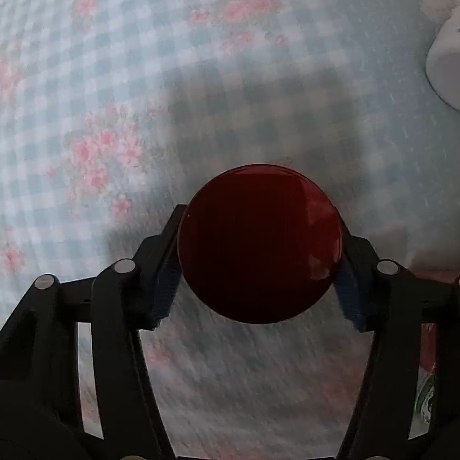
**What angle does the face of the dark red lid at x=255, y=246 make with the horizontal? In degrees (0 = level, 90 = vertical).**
3°

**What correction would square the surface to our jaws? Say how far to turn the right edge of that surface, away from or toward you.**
Turn it away from me by 1°

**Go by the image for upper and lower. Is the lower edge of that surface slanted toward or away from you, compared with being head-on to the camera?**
Away

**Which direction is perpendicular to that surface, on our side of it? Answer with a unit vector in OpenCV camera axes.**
[-0.10, 0.11, -0.99]

